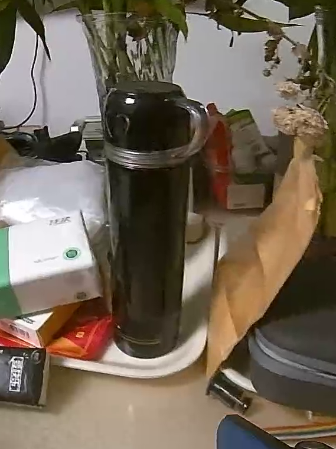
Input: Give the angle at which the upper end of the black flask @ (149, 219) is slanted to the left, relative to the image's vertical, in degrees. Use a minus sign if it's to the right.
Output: 0
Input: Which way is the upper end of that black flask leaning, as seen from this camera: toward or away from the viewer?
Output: toward
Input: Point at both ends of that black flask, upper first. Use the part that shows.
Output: (146, 81) and (146, 357)
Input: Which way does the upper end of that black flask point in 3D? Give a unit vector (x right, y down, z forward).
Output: (0.03, -0.86, -0.50)
